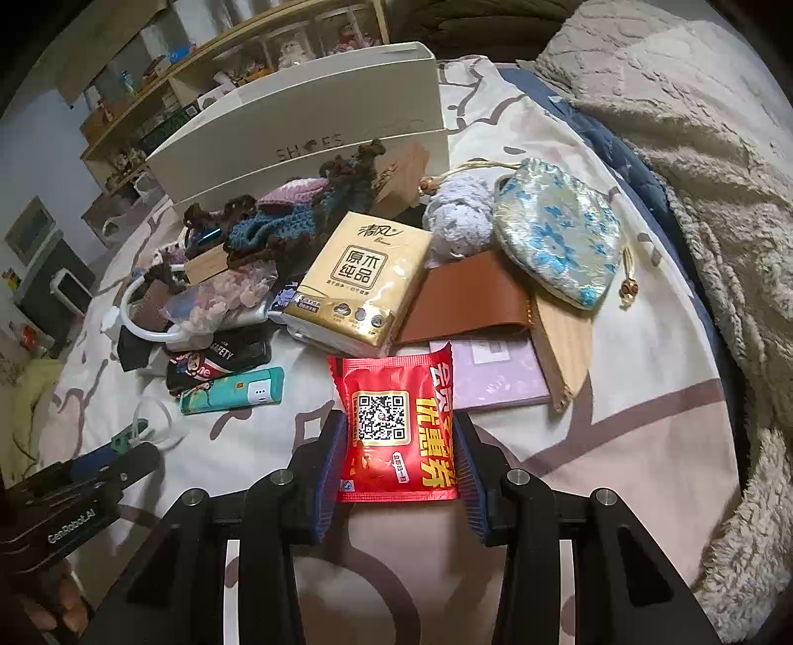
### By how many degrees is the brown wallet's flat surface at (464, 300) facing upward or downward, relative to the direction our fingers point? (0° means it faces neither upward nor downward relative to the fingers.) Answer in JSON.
{"direction": "up", "degrees": 36}

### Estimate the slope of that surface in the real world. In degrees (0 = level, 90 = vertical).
15°

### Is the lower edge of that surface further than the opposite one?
no

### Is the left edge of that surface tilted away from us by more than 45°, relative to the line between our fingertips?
no

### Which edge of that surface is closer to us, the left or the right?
right

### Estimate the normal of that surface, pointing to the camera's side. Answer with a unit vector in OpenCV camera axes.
[-0.42, -0.38, -0.82]

